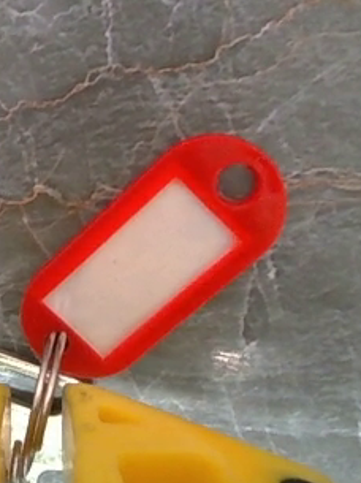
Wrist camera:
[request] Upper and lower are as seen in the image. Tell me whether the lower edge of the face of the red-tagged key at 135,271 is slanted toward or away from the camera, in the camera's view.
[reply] Away
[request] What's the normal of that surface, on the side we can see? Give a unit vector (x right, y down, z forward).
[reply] x=0.06, y=0.33, z=-0.94
